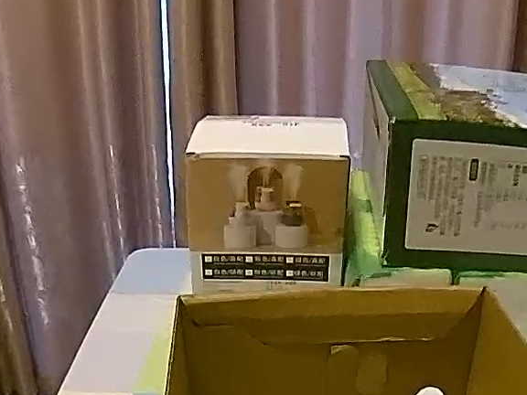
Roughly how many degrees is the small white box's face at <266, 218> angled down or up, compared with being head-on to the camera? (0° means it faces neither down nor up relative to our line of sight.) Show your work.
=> Normal (right, down, forward): (-0.07, 0.32, -0.94)
Result: down by 21°
